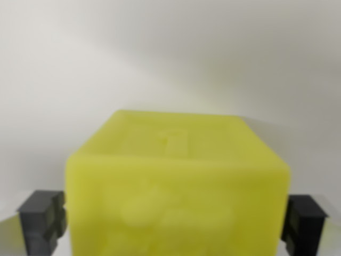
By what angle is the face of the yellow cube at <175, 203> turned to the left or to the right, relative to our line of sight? 0 deg
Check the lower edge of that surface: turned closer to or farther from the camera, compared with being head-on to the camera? farther
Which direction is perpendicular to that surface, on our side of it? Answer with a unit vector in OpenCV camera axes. x=-0.01, y=0.28, z=-0.96
